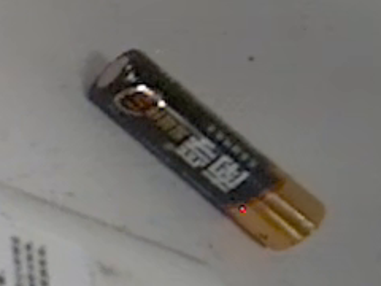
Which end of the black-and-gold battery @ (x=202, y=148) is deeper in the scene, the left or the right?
right
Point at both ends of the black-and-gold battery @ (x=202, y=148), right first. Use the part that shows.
(x=304, y=239) and (x=107, y=64)
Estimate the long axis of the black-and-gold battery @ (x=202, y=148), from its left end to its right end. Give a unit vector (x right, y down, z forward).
x=0.65, y=0.67, z=0.36
